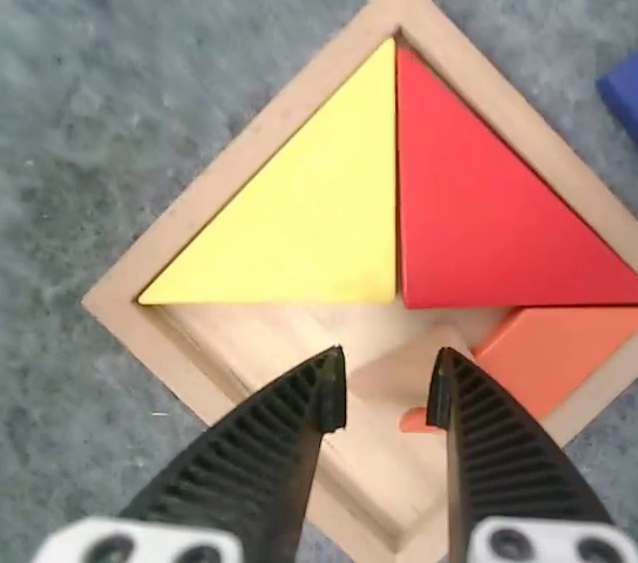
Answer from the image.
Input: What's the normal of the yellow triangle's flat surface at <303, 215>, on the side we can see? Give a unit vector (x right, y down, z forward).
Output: (-0.16, 0.06, -0.99)
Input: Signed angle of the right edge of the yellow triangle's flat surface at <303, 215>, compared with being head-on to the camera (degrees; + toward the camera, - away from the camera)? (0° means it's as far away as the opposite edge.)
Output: 11
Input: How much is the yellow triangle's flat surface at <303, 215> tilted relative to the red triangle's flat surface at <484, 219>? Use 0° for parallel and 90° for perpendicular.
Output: 3°.
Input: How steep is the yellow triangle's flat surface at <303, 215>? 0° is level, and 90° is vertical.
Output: 4°.
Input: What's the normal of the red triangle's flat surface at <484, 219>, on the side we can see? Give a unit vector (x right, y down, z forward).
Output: (-0.11, 0.09, -0.99)
